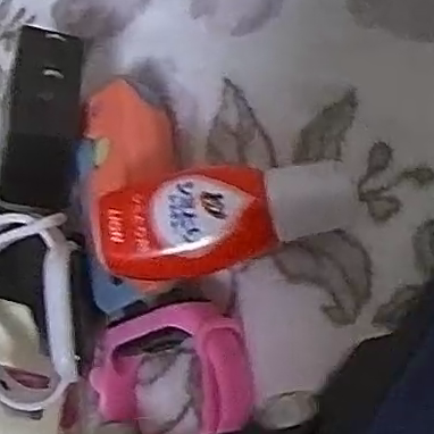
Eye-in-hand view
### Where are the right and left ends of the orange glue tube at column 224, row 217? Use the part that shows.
column 352, row 185 and column 97, row 248

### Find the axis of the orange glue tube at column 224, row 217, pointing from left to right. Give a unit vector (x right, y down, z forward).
x=0.96, y=-0.24, z=-0.14

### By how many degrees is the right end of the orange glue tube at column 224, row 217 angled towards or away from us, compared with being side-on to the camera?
towards us by 8°

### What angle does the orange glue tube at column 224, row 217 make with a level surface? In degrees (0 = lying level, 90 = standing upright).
26°

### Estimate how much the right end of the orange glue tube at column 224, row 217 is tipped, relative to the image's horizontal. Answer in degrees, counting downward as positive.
-14

